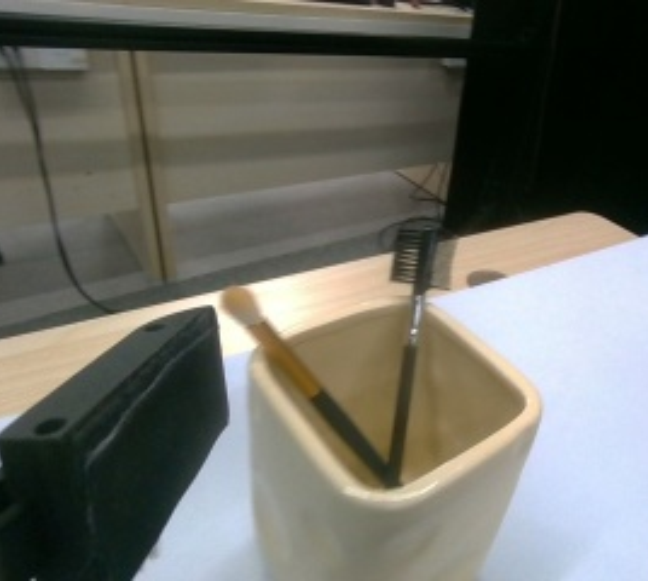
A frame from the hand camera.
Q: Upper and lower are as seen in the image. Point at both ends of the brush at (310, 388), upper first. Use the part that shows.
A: (226, 288) and (395, 487)
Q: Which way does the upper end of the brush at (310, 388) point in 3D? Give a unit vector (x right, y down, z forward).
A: [-0.54, -0.74, -0.40]
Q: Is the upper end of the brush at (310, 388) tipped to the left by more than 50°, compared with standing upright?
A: no
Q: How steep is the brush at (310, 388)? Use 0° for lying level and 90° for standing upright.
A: 54°
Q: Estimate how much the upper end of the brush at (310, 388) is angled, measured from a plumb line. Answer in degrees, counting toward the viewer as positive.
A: -5
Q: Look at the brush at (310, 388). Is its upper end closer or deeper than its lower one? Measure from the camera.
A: closer
